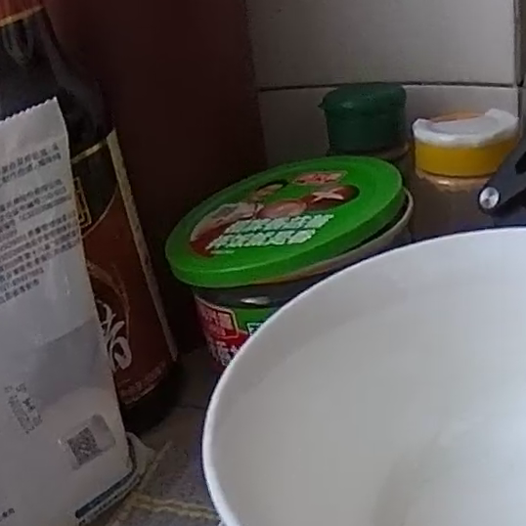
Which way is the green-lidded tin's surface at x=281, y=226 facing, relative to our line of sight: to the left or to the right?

to the left

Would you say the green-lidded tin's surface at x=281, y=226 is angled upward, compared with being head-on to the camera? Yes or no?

yes

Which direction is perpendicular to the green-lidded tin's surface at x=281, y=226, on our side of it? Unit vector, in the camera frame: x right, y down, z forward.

x=-0.30, y=-0.85, z=-0.43

